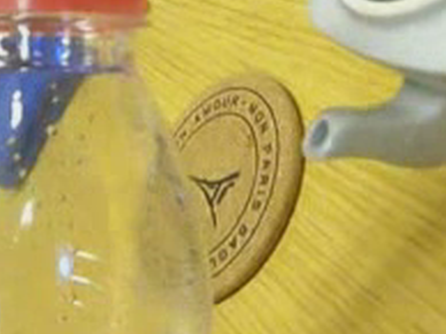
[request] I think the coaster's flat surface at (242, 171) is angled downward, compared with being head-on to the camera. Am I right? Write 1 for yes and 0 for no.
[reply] 0
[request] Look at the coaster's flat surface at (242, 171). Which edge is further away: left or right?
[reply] the left edge
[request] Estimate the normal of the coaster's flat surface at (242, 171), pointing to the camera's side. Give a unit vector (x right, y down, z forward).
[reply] x=-0.76, y=-0.28, z=-0.58
